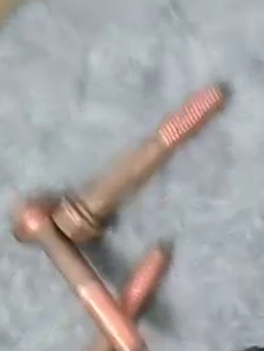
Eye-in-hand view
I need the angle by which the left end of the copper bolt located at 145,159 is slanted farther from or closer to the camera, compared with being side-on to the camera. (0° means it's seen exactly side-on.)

5° farther from the camera

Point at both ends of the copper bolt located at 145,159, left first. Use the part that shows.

65,234 and 222,86

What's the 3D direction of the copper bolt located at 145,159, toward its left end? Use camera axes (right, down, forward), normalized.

(-0.71, 0.70, 0.12)

